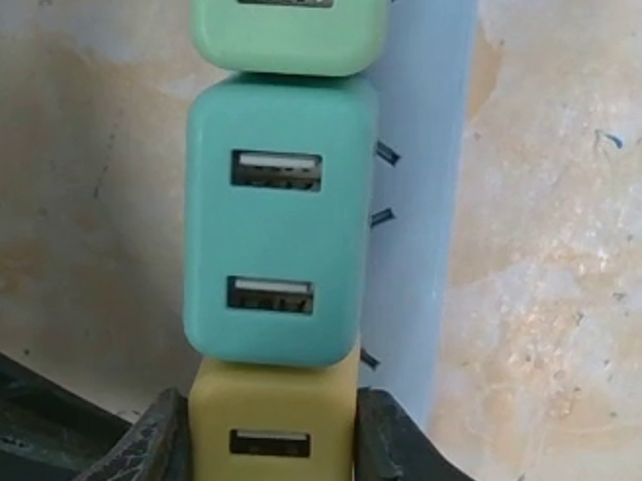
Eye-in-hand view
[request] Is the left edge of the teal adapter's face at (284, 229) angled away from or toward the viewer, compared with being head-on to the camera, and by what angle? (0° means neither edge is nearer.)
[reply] away from the viewer by 3°
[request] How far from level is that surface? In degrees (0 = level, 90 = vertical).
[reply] 3°
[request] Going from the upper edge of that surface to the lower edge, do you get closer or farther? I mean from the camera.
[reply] farther
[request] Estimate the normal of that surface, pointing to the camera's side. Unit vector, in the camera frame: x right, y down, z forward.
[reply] x=-0.01, y=0.24, z=-0.97
